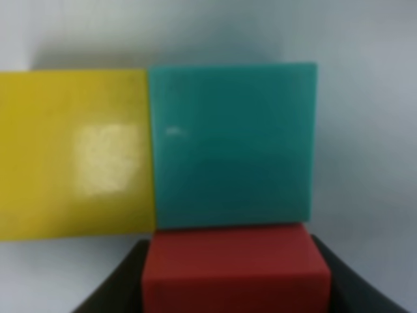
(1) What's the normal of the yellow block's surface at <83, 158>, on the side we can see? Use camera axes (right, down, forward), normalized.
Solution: x=0.07, y=0.20, z=-0.98
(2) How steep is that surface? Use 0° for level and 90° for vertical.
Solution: 3°.
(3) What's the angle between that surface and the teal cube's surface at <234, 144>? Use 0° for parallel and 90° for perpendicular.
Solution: 1°.
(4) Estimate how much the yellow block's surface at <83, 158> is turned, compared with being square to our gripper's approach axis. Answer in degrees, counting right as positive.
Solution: 2
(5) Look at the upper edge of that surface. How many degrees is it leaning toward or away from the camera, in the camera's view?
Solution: 12° toward the camera.
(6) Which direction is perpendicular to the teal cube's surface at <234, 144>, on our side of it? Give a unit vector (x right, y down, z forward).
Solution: x=0.06, y=0.21, z=-0.98
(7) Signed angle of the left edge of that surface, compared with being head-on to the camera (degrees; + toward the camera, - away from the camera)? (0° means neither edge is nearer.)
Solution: 7
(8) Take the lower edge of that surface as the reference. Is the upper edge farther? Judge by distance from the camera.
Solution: Nope.
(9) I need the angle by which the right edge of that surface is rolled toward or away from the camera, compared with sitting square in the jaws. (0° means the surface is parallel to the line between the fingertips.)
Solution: 2° away from the camera.
